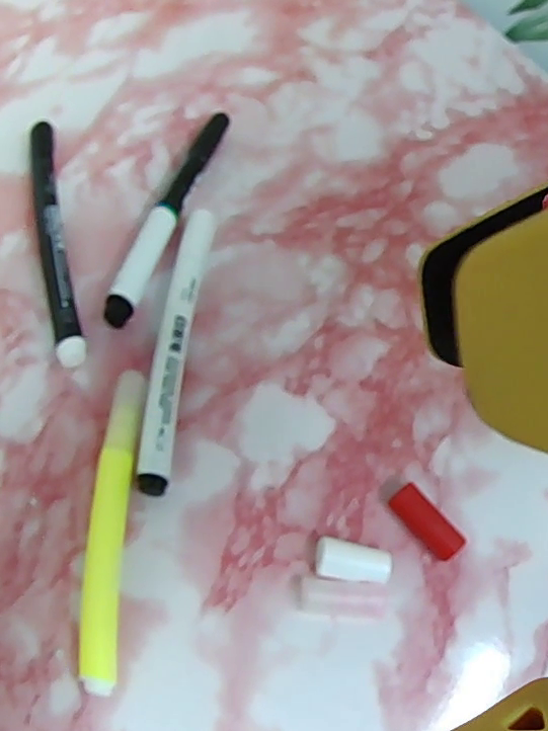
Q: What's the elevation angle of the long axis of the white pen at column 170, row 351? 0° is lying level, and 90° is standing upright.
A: 0 deg
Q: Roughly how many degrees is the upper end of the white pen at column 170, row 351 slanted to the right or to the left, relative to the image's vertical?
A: 10 deg to the right
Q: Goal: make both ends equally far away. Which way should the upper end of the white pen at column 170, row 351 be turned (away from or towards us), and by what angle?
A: turn it 31 deg towards us
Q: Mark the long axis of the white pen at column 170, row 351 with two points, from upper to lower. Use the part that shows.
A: column 203, row 210 and column 152, row 495
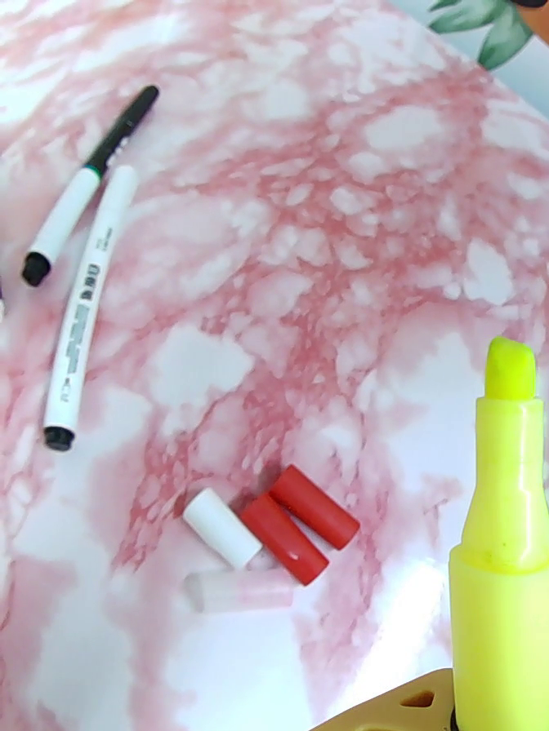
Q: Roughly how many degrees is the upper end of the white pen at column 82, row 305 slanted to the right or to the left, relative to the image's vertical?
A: 15 deg to the right
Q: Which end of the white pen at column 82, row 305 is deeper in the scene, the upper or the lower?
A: the upper end
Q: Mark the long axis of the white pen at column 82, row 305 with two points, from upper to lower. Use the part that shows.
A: column 130, row 167 and column 55, row 450
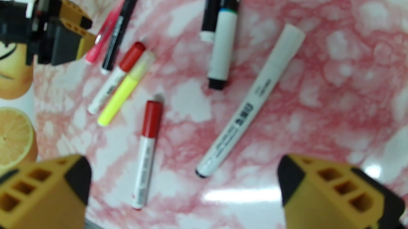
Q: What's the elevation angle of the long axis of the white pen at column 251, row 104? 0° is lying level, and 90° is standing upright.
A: 2 deg
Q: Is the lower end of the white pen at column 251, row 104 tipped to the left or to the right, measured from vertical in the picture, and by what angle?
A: 32 deg to the left
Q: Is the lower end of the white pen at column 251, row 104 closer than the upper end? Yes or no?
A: no
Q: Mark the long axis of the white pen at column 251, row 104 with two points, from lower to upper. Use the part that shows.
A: column 199, row 177 and column 295, row 26
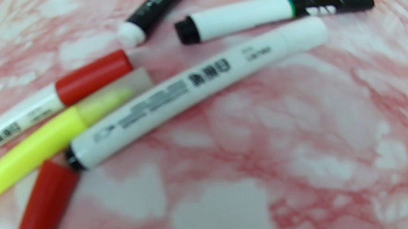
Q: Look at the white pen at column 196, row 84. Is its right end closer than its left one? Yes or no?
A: no
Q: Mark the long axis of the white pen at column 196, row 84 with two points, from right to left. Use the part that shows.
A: column 325, row 25 and column 70, row 163
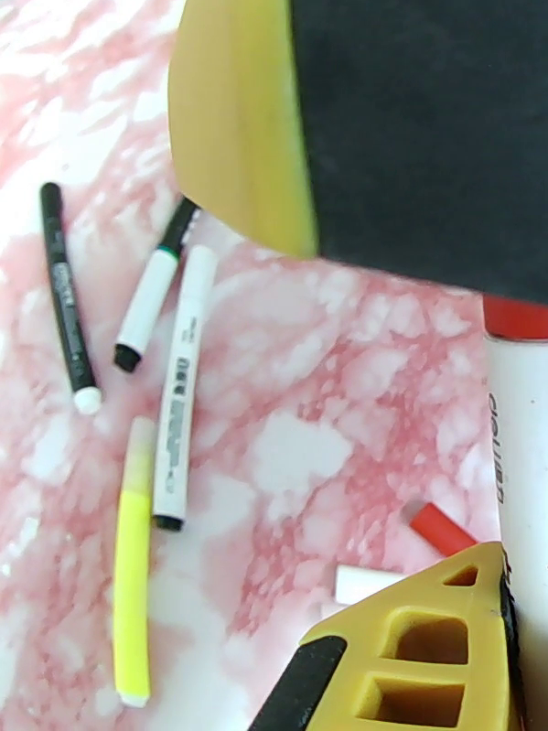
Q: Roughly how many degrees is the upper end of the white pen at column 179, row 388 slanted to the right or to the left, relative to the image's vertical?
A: 7 deg to the right
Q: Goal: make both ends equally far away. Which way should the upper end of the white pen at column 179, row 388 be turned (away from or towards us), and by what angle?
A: turn it 23 deg towards us
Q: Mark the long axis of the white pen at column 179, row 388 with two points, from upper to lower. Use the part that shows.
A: column 204, row 246 and column 169, row 530
